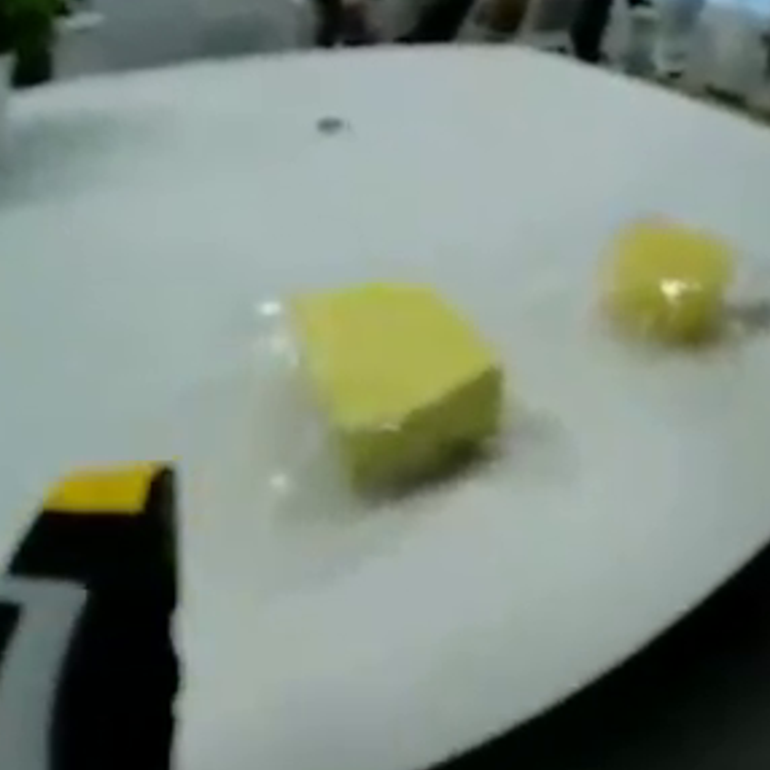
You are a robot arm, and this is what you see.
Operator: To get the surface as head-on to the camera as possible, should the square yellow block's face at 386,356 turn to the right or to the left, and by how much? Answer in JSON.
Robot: {"turn": "right", "degrees": 1}
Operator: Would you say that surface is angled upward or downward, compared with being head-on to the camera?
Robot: Up.
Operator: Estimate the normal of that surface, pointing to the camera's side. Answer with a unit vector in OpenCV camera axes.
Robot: x=-0.02, y=-0.74, z=-0.68
